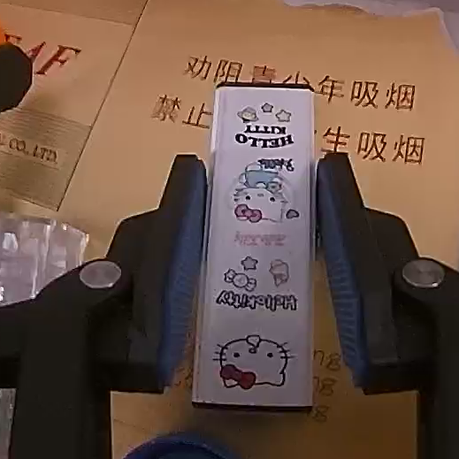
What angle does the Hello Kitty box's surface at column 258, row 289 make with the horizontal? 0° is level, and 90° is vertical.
1 degree
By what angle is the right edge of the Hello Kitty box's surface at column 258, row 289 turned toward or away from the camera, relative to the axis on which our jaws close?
4 degrees toward
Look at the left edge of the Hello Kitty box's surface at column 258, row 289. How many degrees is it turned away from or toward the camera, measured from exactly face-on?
4 degrees away
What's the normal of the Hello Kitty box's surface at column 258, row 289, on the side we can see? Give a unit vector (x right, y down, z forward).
(-0.12, -0.20, -0.97)
